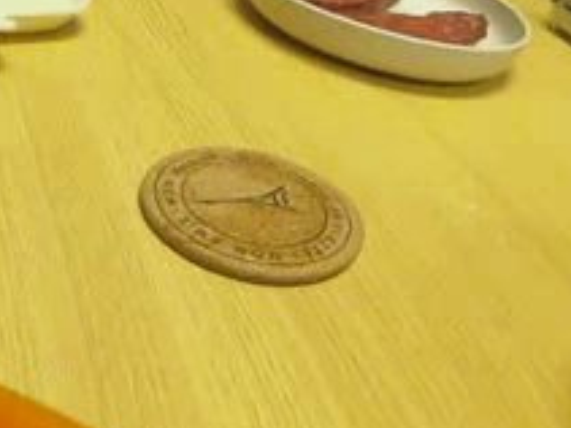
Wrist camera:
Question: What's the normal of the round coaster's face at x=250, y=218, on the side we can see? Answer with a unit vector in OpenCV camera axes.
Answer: [0.34, -0.79, -0.51]

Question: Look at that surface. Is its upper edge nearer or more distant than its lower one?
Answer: more distant

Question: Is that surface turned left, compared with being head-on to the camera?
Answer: no

